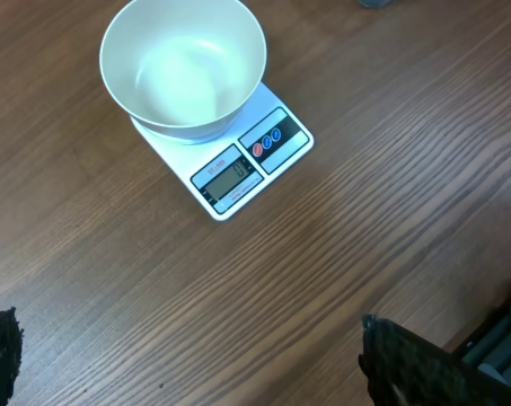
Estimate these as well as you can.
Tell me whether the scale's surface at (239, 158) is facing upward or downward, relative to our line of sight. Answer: Upward
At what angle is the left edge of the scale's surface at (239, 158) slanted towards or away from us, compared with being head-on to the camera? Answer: Towards us by 7 degrees
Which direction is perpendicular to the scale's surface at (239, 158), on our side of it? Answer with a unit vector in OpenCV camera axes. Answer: [0.16, -0.17, -0.97]
